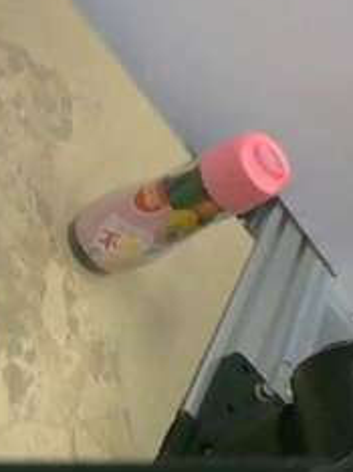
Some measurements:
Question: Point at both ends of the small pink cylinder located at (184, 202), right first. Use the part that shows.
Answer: (283, 153) and (75, 256)

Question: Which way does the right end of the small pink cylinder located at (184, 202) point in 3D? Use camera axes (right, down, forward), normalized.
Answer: [0.77, -0.41, -0.50]

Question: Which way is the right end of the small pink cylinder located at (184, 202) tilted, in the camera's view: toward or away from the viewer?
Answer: toward

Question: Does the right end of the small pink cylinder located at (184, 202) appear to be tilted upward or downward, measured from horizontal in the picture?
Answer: up

